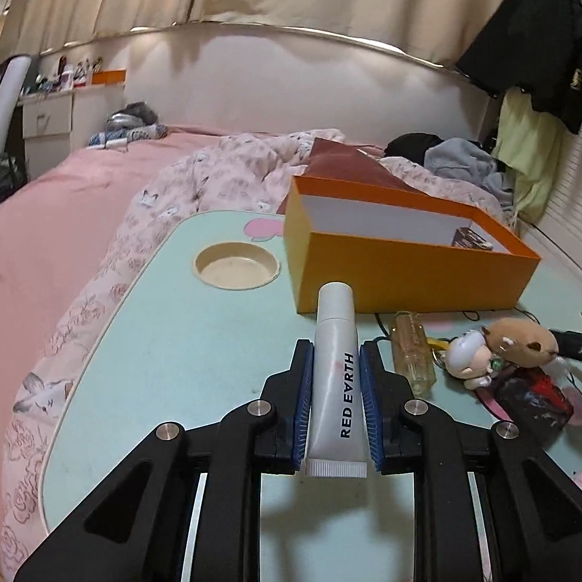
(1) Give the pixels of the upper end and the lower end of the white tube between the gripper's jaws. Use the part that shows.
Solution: (x=337, y=282) and (x=339, y=478)
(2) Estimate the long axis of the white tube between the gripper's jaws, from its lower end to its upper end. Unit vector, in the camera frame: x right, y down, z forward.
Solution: x=0.11, y=-0.68, z=0.72
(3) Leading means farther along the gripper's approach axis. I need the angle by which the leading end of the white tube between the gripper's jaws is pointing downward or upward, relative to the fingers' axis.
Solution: 25° up.
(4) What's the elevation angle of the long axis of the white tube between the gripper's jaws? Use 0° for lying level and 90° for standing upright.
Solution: 7°.
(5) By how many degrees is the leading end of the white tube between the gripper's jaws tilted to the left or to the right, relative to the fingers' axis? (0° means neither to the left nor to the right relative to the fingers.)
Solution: 0°.
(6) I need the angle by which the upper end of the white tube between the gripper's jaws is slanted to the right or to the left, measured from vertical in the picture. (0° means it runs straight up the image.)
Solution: 1° left.
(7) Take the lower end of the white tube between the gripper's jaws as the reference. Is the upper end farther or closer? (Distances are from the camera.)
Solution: Farther.
